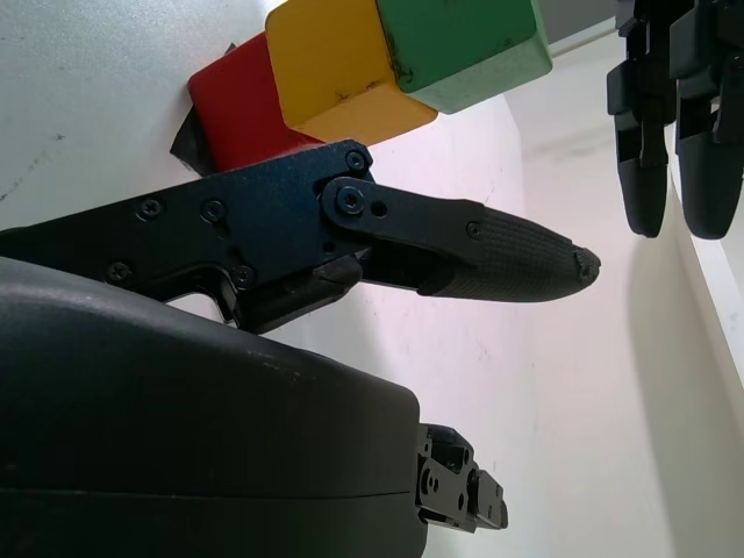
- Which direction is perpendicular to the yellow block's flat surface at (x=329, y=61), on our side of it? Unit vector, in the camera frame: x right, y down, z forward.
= [-0.45, 0.05, -0.89]
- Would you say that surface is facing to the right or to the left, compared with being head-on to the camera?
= Left.
